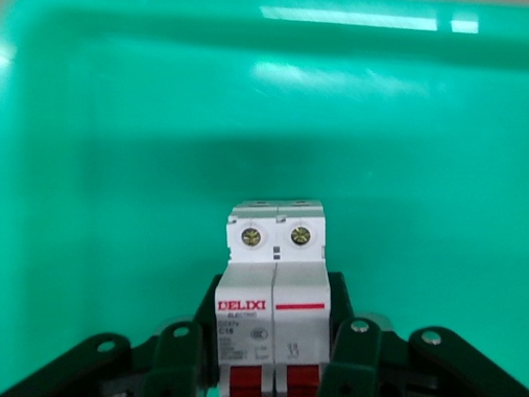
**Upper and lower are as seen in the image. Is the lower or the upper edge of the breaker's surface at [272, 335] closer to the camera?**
The upper edge

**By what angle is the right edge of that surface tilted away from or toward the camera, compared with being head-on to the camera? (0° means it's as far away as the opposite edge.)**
Toward the camera by 3 degrees

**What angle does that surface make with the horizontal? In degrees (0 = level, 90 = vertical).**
7 degrees

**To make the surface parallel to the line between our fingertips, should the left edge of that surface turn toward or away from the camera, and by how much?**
Turn it away from the camera by 1 degree

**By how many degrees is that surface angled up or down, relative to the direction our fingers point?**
Up by 7 degrees

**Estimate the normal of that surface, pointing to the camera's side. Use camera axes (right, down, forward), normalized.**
x=-0.07, y=0.12, z=-0.99

